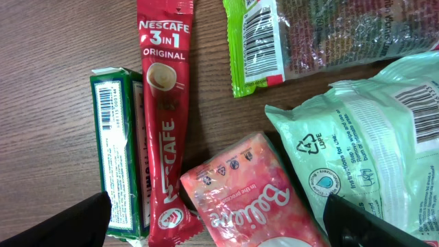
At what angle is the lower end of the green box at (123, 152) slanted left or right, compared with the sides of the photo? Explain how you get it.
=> Ends: lower (134, 242); upper (113, 68)
Result: 7° right.
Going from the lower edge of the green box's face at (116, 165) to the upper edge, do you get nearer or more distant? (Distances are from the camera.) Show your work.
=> Normal (right, down, forward): [-0.24, 0.08, -0.97]
Result: Nearer.
